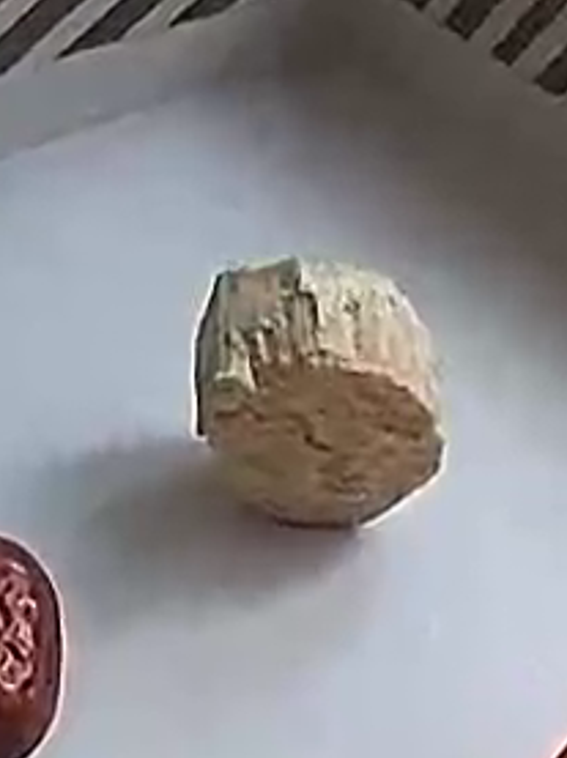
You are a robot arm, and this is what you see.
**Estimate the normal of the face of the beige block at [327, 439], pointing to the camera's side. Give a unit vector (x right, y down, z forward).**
x=-0.02, y=0.60, z=-0.80

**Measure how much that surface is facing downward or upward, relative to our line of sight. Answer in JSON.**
{"direction": "down", "degrees": 39}

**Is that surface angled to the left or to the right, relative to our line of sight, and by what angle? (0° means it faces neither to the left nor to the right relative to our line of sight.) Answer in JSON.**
{"direction": "none", "degrees": 0}

